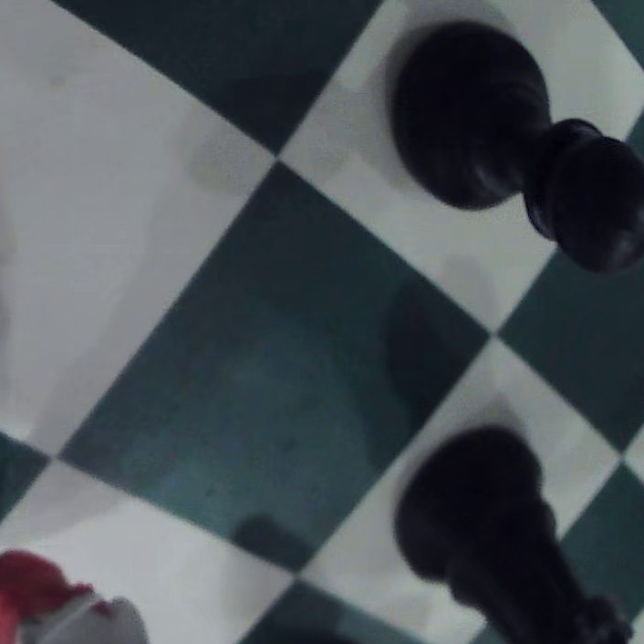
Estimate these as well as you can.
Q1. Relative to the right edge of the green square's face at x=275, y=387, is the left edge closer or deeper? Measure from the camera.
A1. closer

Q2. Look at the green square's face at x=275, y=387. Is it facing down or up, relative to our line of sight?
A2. down

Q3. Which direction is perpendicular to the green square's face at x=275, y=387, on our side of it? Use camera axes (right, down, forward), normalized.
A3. [0.40, 0.47, -0.79]

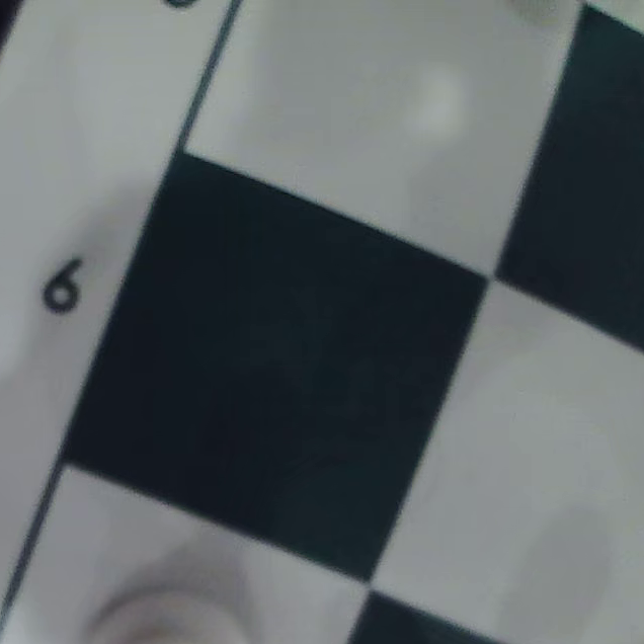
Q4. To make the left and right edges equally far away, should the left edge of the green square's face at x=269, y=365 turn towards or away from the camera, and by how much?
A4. turn it away from the camera by 3°

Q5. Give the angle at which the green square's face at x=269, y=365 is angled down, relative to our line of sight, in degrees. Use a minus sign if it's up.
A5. 4

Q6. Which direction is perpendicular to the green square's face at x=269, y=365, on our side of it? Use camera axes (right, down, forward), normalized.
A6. [0.09, 0.03, -1.00]

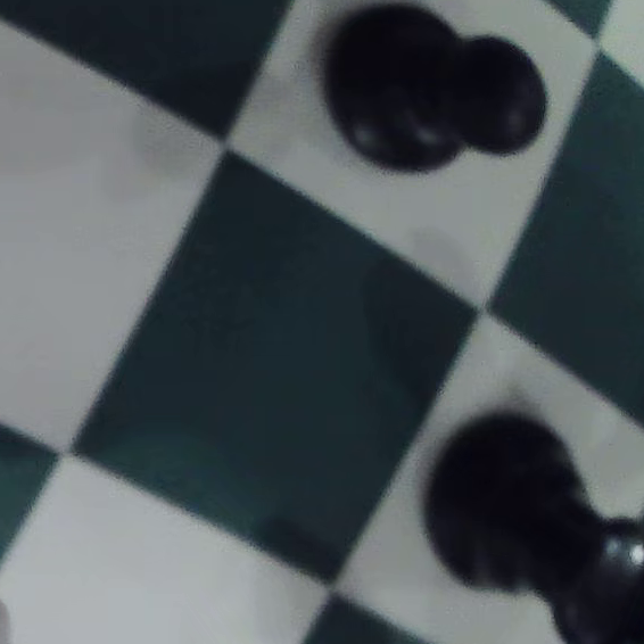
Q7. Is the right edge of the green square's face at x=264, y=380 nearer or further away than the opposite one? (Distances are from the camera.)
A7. further away

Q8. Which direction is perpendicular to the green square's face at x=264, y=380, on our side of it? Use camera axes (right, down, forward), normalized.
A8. [0.35, 0.20, -0.92]

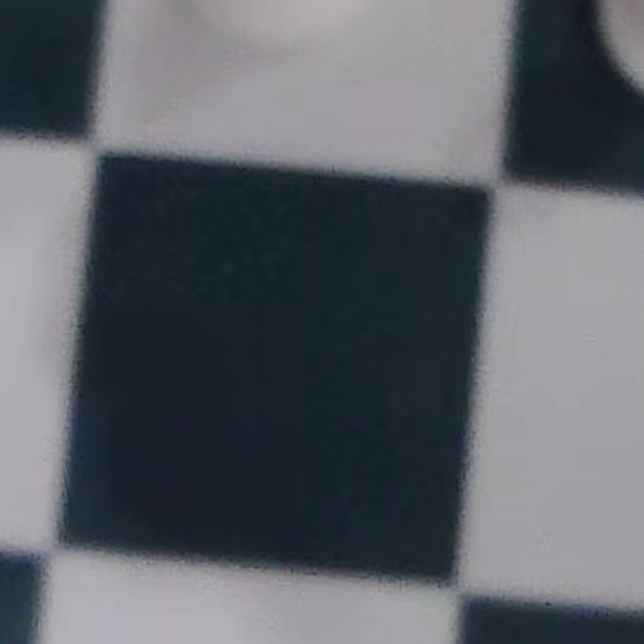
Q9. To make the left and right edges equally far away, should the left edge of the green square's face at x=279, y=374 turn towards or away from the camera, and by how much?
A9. turn it towards the camera by 2°

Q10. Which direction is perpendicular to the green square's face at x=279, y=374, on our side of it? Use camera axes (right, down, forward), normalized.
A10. [-0.01, -0.12, -0.99]

